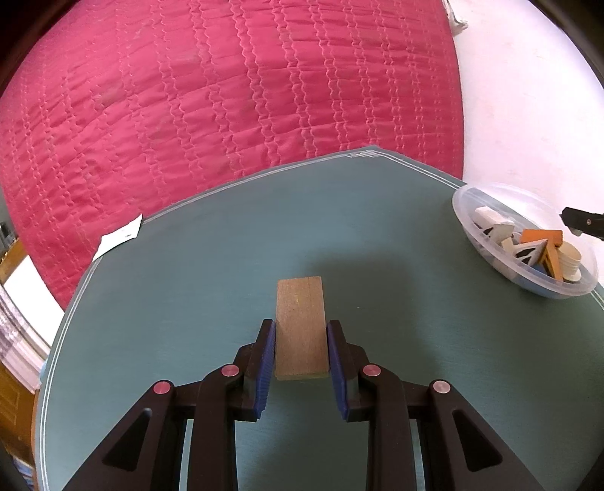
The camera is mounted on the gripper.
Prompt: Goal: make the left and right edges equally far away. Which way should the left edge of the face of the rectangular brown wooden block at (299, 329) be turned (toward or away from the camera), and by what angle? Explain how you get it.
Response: Normal (right, down, forward): [-0.08, -0.69, -0.72]
Result: turn it toward the camera by 6 degrees

